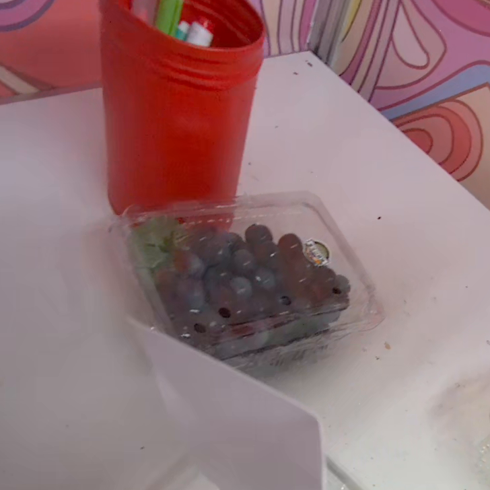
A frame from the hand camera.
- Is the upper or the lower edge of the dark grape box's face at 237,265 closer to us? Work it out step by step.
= Normal (right, down, forward): (0.13, -0.76, -0.64)
Result: the lower edge
